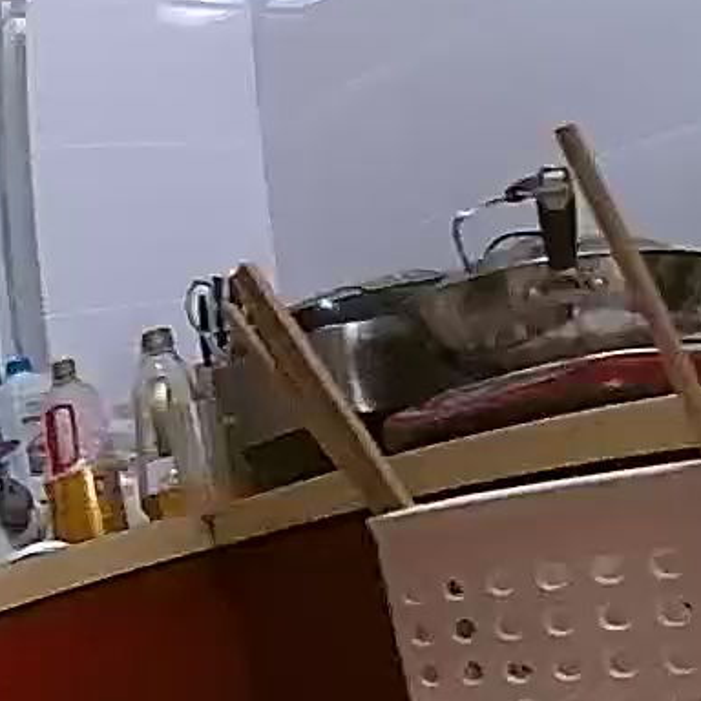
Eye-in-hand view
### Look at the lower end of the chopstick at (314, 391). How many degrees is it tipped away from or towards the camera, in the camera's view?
3 deg towards the camera.

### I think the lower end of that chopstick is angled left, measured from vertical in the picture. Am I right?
No.

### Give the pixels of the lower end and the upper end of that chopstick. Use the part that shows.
(397, 513) and (231, 271)

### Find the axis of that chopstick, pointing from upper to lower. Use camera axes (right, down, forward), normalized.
[0.55, 0.83, -0.07]

